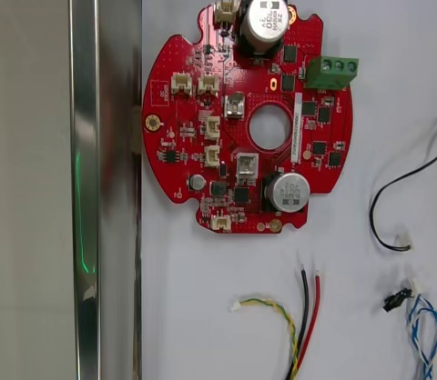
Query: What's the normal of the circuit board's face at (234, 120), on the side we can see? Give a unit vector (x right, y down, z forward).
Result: x=0.15, y=0.01, z=-0.99
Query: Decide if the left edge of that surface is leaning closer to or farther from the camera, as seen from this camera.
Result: Closer.
